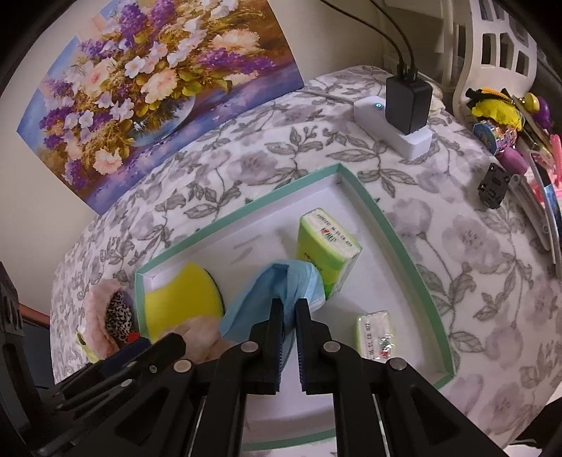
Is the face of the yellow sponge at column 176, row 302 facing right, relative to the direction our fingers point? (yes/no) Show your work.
Normal (right, down, forward): x=-0.28, y=-0.43, z=-0.86
Fingers: x=0.01, y=-0.17, z=0.99
Result: no
